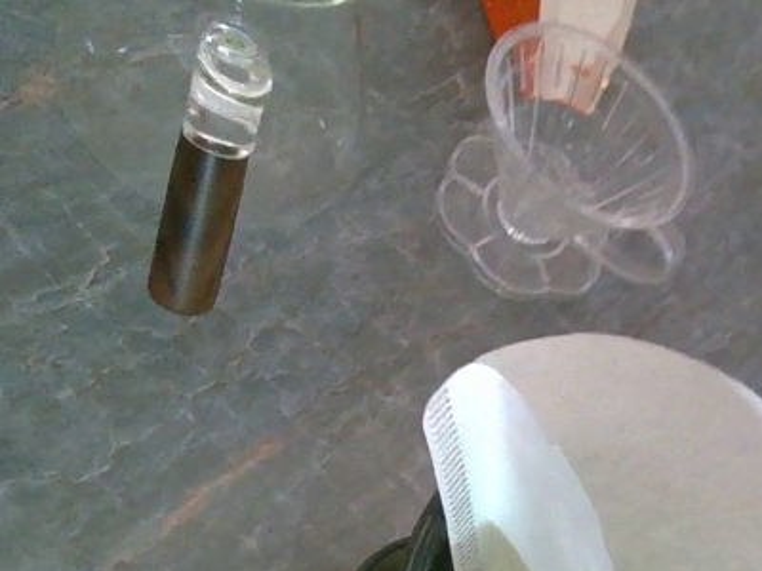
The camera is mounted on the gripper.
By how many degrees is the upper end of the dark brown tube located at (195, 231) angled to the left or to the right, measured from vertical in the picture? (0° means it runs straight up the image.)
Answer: 10 degrees right
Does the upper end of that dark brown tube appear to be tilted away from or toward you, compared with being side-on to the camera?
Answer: toward
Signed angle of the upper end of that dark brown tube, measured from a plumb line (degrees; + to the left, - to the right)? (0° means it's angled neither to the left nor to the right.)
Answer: -2
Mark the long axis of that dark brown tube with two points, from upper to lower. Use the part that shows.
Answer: (211, 145) and (180, 315)
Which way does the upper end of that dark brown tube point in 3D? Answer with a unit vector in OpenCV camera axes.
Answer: [0.30, -0.84, -0.45]
